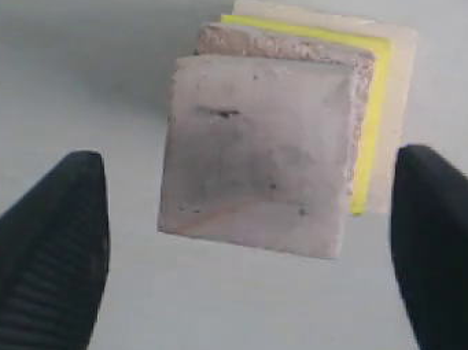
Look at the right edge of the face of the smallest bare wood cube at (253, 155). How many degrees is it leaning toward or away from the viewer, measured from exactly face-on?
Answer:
11 degrees toward.
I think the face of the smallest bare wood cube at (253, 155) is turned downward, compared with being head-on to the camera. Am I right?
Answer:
Yep.
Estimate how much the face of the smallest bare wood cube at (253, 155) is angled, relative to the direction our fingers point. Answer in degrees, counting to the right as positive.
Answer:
-14
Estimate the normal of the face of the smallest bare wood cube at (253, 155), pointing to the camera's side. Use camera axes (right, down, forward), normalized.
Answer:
x=-0.22, y=0.25, z=-0.95
